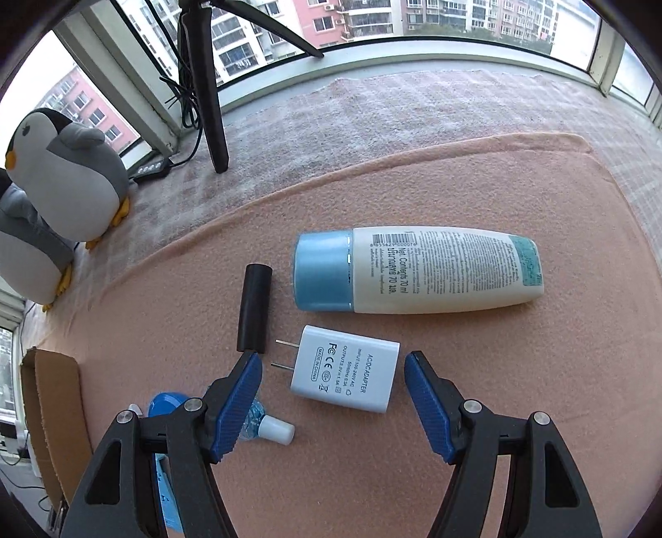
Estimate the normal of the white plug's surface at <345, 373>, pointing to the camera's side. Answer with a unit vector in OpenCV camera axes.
(-0.17, -0.35, -0.92)

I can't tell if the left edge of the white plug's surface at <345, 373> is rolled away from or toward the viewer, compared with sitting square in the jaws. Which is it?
Away.

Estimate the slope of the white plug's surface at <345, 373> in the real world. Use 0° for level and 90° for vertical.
1 deg.

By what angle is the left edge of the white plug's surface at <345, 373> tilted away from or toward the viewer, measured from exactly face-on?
Away by 6 deg.

